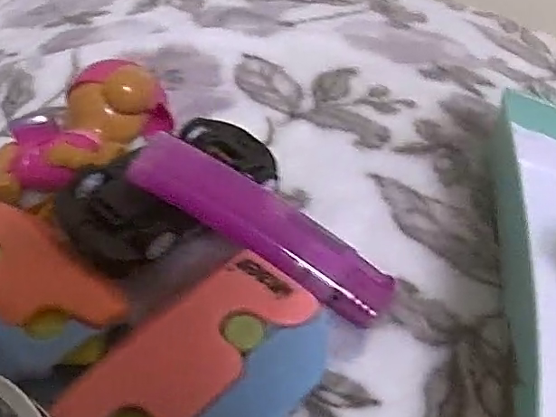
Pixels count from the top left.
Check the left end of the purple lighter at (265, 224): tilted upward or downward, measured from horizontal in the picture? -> up
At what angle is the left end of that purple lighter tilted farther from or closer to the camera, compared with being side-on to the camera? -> 0°
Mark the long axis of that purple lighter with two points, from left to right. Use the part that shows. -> (137, 148) and (385, 312)
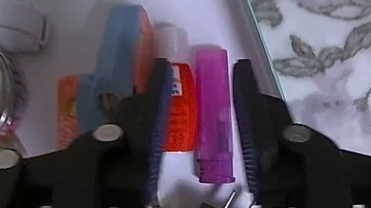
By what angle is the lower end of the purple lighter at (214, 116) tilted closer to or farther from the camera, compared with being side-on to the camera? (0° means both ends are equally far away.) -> 11° closer
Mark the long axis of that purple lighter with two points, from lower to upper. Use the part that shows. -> (215, 183) and (212, 48)
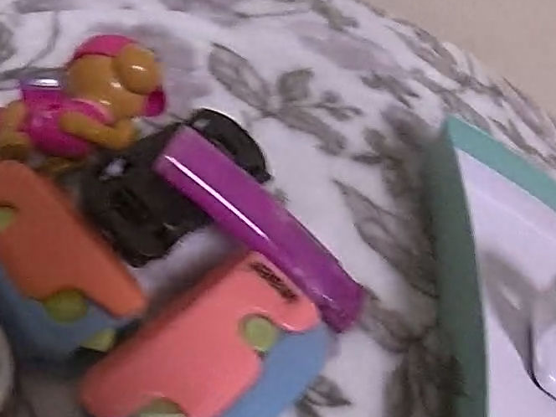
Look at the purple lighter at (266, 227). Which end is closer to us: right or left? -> left
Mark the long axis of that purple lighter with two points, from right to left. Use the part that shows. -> (359, 317) and (165, 146)
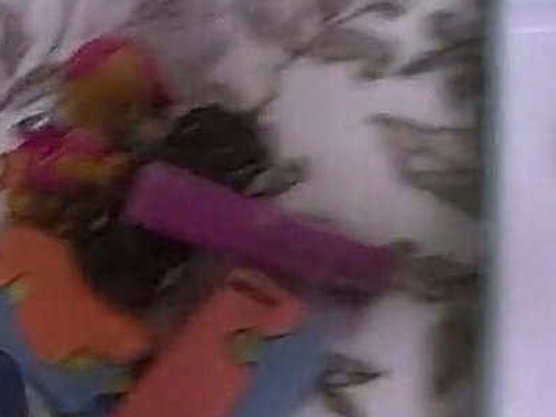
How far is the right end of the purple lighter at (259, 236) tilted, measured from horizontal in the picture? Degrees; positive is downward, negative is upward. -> 21
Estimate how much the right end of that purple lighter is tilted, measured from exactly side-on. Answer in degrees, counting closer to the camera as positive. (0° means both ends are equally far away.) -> 1
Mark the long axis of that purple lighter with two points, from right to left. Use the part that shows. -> (387, 283) and (132, 186)
